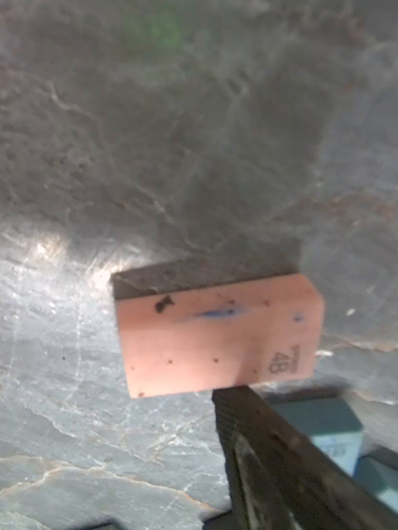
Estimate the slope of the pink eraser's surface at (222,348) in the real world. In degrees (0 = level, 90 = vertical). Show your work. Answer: Normal (right, down, forward): x=0.29, y=0.57, z=-0.77
Up: x=0.28, y=0.60, z=-0.74
Result: 3°.
